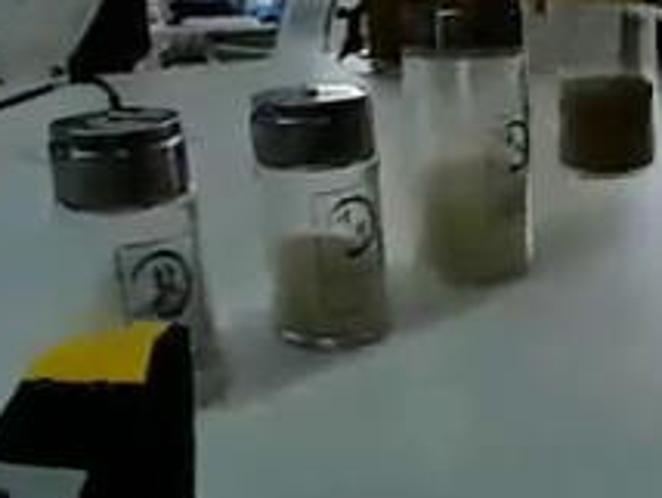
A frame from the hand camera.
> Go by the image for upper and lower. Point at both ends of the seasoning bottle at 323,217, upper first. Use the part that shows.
316,84 and 336,348
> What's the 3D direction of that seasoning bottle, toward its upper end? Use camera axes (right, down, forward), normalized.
x=-0.06, y=-0.94, z=-0.34
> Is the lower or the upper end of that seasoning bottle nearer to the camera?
upper
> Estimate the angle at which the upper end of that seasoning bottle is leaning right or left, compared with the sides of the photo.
left by 4°
